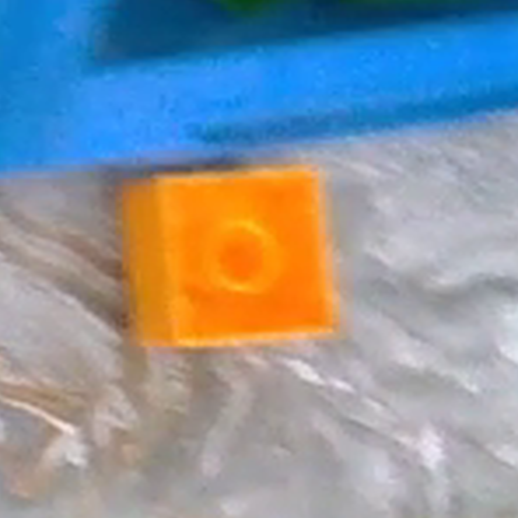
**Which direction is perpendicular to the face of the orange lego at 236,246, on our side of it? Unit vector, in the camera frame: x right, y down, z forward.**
x=0.44, y=0.01, z=-0.90

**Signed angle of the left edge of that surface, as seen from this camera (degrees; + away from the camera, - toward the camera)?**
-25

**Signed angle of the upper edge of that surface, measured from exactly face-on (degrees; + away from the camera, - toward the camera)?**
0

